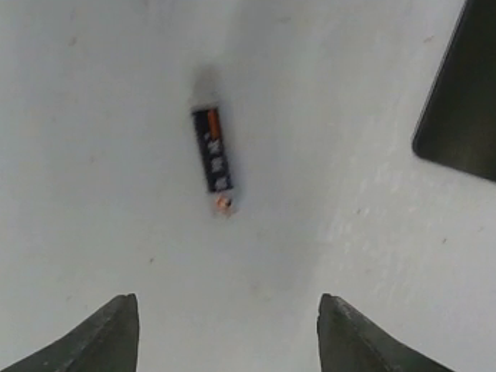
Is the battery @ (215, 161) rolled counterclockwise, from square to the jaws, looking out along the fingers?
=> yes
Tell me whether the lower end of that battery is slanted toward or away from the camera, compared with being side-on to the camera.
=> away
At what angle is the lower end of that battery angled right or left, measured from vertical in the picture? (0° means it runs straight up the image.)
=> right by 13°
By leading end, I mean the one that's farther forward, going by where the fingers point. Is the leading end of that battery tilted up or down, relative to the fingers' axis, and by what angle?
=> up by 60°
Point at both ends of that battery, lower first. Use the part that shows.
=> (228, 214) and (202, 107)
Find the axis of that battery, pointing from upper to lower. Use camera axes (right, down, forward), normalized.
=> x=0.21, y=0.95, z=0.25
